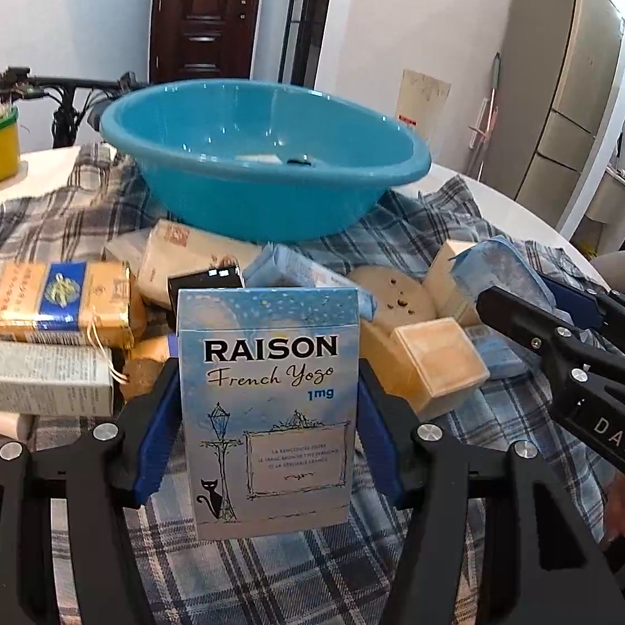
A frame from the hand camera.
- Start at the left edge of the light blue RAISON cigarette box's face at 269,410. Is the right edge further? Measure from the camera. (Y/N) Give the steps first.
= Normal (right, down, forward): [0.31, -0.03, -0.95]
Result: Y
